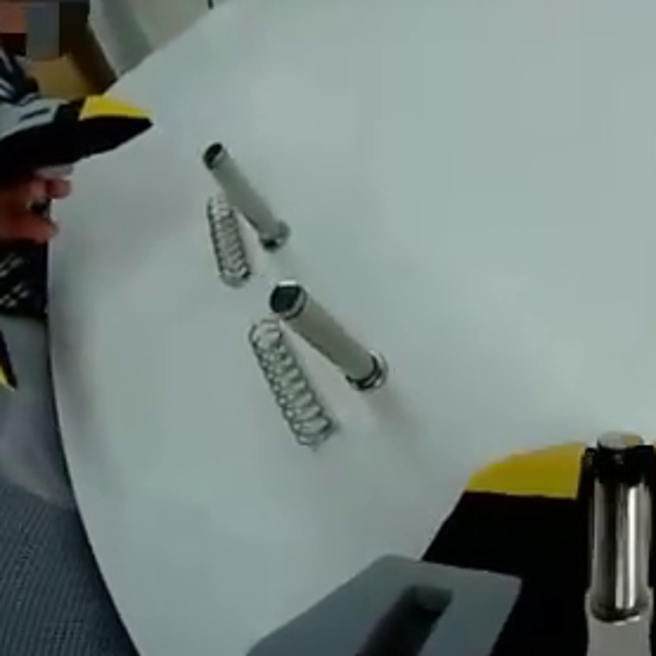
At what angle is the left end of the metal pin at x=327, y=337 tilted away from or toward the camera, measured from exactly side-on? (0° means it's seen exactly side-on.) toward the camera by 52 degrees
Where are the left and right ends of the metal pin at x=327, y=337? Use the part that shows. x=275, y=287 and x=381, y=384
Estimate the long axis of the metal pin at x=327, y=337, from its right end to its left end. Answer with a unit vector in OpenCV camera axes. (-0.48, -0.43, -0.76)
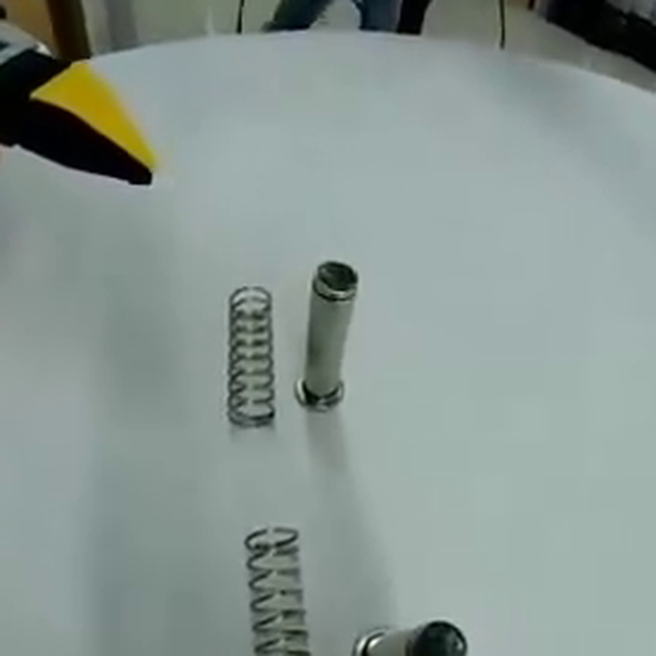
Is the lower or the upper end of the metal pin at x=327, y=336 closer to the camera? the upper end
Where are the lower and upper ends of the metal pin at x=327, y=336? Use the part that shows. x=316, y=409 and x=337, y=263
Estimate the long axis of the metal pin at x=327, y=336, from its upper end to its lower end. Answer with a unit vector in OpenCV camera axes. (-0.09, 0.60, 0.79)
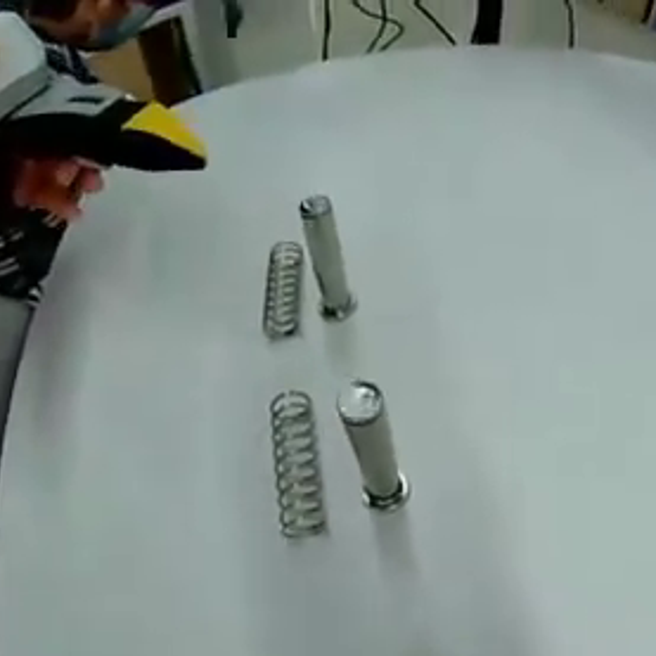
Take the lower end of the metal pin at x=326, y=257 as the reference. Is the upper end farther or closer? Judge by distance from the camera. closer
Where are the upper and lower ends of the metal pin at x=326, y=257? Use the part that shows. x=311, y=196 and x=342, y=319
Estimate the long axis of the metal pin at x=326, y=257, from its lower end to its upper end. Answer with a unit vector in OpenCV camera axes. (-0.20, -0.64, -0.74)
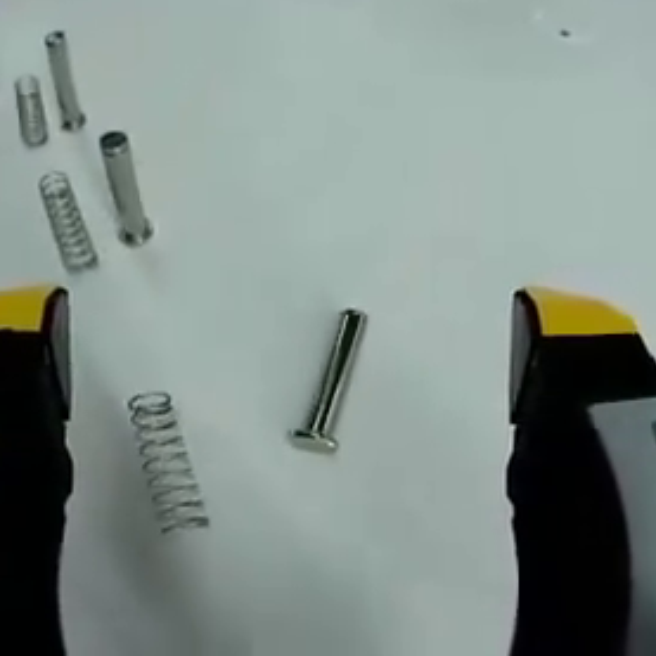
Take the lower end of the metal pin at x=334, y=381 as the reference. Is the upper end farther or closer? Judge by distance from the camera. farther
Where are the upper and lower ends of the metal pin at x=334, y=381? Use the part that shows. x=357, y=310 and x=309, y=450
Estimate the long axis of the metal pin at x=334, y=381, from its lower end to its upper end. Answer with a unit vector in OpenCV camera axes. (0.28, -0.85, 0.44)
